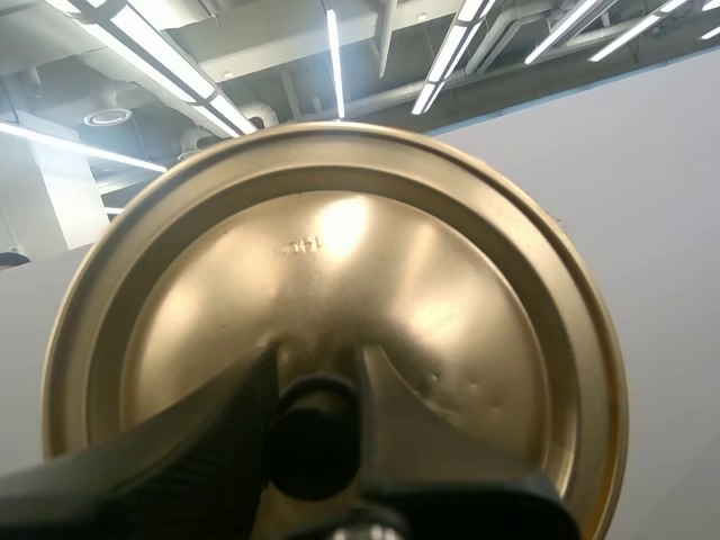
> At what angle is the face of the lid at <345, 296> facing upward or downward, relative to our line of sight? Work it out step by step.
Normal (right, down, forward): x=-0.01, y=-0.06, z=-1.00
Result: 0°
